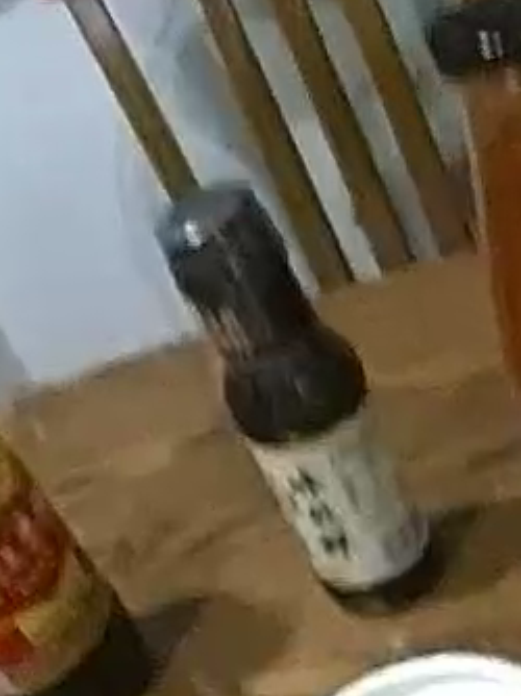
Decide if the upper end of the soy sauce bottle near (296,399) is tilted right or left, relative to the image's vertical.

Left

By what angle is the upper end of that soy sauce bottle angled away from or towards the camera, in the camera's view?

Towards by 27 degrees

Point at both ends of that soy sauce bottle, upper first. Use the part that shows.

(195,190) and (394,610)

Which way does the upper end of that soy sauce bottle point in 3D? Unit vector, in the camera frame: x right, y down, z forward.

x=-0.39, y=-0.83, z=-0.40

